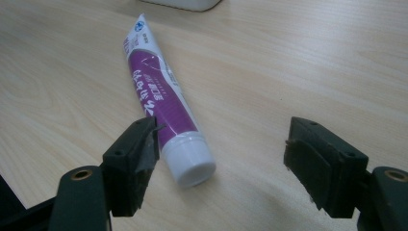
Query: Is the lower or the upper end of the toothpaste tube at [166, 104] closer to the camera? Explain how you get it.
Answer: Ends: upper [125, 20]; lower [203, 181]
Axis, lower to upper (right, down, forward): [-0.42, -0.68, 0.60]
Result: the lower end
